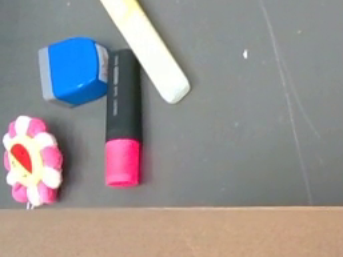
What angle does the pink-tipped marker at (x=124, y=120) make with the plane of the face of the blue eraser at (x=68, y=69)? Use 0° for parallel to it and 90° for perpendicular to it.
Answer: 3 deg.
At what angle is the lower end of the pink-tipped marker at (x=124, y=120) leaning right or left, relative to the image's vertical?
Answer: Left by 1 deg.
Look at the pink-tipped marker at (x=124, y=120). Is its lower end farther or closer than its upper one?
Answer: Closer.
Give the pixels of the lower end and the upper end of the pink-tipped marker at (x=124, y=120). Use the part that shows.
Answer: (x=123, y=188) and (x=125, y=48)
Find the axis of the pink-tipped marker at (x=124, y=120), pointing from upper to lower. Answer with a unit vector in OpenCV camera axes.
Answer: x=-0.06, y=0.93, z=-0.35
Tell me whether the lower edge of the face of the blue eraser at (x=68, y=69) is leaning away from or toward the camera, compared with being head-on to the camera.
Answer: Toward.
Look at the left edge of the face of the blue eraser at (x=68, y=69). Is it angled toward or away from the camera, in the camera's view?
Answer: Away.
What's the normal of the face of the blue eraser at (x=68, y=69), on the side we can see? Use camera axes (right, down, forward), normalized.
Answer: x=-0.60, y=-0.26, z=-0.76
